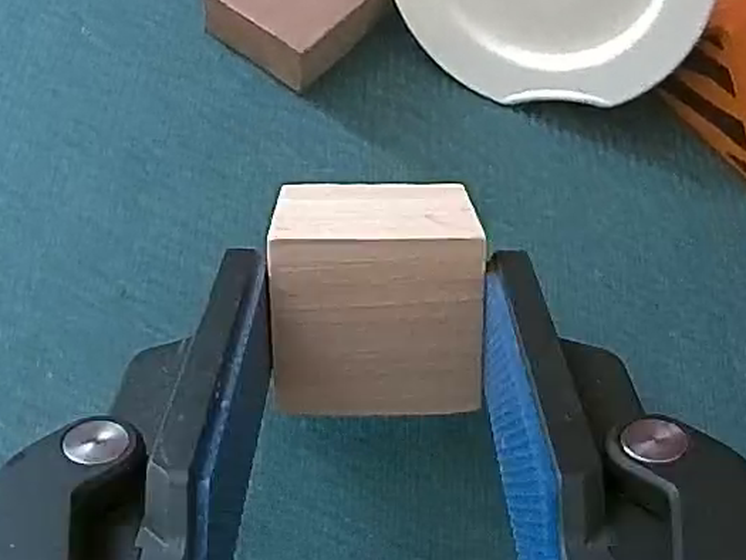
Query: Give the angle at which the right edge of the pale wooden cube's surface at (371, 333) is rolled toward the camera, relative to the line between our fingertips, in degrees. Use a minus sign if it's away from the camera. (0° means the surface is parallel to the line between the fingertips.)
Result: -3
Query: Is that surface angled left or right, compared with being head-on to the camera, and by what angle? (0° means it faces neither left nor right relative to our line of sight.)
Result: Right by 3 degrees
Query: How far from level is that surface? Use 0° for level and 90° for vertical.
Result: 51 degrees
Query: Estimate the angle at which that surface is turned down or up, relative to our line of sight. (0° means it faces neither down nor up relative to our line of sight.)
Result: Down by 28 degrees
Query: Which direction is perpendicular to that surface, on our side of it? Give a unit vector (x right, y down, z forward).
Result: [0.05, 0.42, -0.91]
